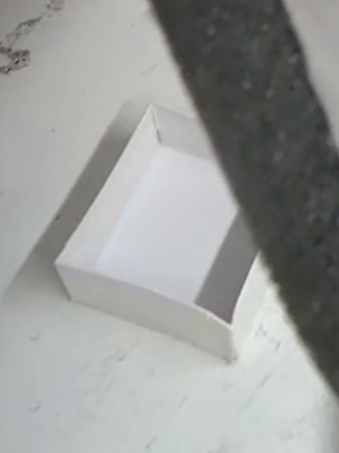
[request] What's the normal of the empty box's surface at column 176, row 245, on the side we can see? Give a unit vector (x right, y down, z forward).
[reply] [-0.12, -0.44, -0.89]
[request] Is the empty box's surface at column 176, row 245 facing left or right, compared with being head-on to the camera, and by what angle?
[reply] left by 7 degrees
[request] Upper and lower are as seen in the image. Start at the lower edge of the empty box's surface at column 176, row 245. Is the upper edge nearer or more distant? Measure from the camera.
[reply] more distant
